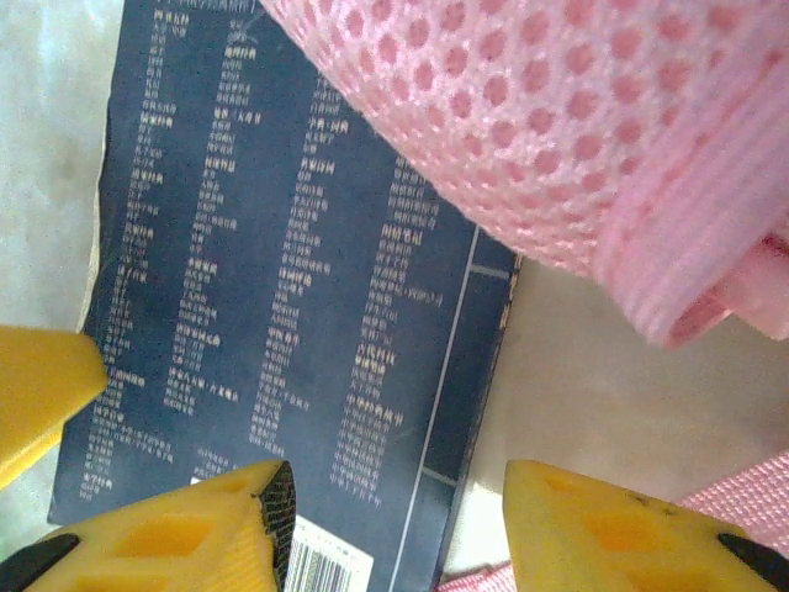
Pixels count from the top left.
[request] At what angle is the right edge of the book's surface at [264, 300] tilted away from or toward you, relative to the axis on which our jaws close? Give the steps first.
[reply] Normal (right, down, forward): [-0.34, 0.03, -0.94]
Line between the fingertips: [1.00, 0.00, 0.00]
Result: Toward me by 20°
